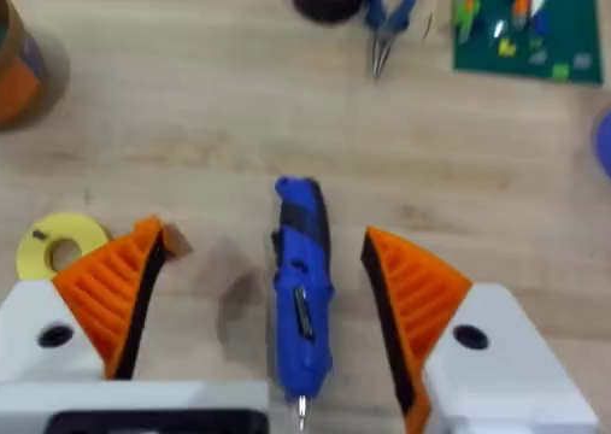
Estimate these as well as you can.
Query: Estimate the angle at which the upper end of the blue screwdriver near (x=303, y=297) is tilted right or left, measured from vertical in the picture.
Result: 2° right.
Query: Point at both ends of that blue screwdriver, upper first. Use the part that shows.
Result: (x=307, y=177) and (x=299, y=429)
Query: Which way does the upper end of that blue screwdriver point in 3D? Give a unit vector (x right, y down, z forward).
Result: [0.03, -0.96, 0.27]
